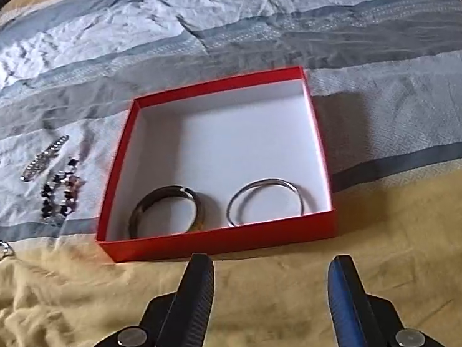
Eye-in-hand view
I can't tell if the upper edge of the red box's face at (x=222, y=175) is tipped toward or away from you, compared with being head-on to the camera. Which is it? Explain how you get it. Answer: Normal (right, down, forward): (-0.22, -0.67, -0.71)
Result: away from me
